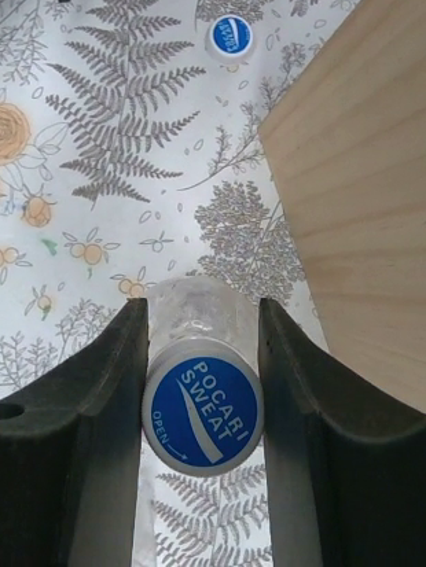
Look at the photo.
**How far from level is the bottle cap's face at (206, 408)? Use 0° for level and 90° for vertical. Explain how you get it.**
Normal (right, down, forward): x=0.17, y=-0.09, z=-0.98
Up: x=0.13, y=0.02, z=-0.99
Result: 7°

